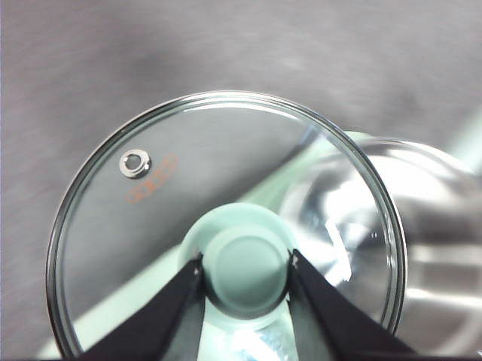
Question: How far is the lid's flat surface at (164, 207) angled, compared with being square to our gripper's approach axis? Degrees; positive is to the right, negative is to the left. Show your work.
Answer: Normal (right, down, forward): (0.15, -0.03, -0.99)
Fingers: (0.02, -0.35, 0.94)
Result: 10

